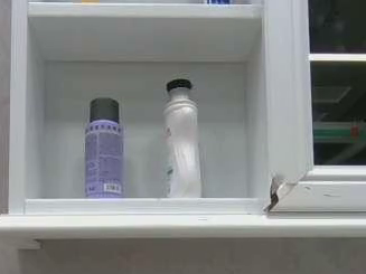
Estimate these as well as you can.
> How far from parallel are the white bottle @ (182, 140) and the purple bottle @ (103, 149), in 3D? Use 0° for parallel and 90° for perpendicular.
4°
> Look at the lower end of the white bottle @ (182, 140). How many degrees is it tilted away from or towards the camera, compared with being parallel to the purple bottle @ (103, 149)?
away by 1°
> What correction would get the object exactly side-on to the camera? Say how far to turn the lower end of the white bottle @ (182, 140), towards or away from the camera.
turn it away from the camera by 23°
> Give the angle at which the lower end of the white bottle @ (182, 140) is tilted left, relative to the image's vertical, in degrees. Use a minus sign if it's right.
-4
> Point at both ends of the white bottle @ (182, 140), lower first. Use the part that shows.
(186, 198) and (177, 79)
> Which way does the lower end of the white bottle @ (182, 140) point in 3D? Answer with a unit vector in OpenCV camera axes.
x=0.08, y=0.91, z=-0.40
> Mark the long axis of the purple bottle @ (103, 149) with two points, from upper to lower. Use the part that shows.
(104, 98) and (103, 197)
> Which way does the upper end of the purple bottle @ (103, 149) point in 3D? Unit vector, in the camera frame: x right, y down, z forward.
x=-0.02, y=-0.91, z=0.41
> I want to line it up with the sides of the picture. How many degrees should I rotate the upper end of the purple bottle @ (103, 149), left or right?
turn it left by 1°
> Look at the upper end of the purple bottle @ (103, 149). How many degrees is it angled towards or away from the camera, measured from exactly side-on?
away by 23°
